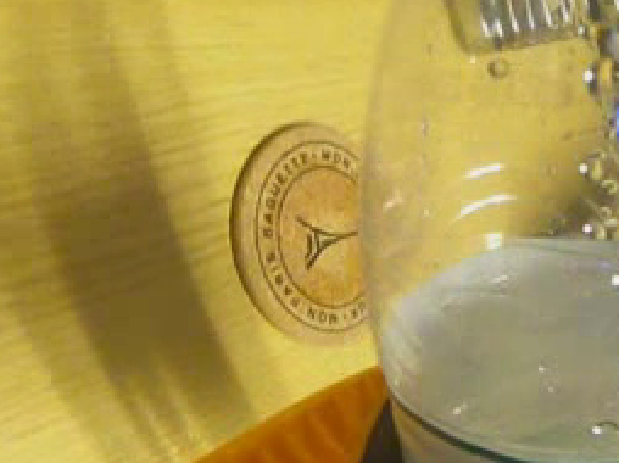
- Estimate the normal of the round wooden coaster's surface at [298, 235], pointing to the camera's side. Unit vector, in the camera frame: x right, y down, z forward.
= x=0.65, y=-0.12, z=-0.75
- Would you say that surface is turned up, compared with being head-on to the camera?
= yes
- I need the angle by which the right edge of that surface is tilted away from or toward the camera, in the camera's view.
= away by 40°
